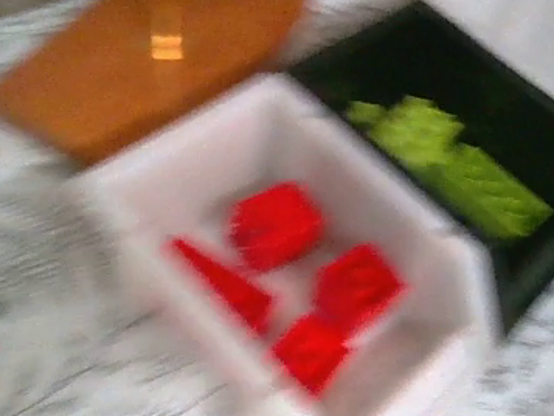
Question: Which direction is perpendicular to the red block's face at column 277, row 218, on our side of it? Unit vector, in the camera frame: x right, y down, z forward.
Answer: [0.16, -0.53, -0.83]

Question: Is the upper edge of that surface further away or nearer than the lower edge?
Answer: Further away.

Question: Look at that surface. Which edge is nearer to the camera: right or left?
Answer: Left.

